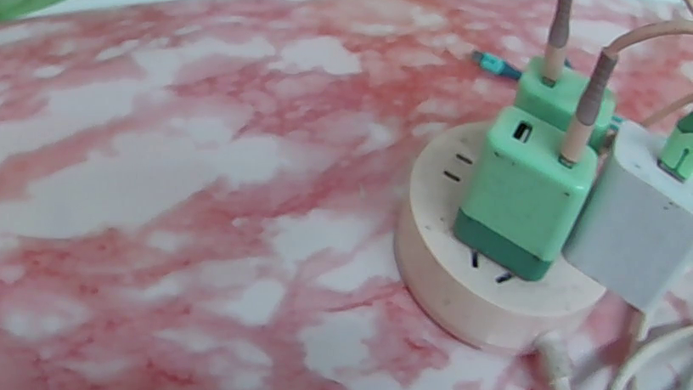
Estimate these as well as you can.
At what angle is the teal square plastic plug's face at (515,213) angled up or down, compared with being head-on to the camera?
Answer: 37° down.
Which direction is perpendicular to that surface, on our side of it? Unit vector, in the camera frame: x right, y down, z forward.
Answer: [-0.50, 0.55, -0.67]
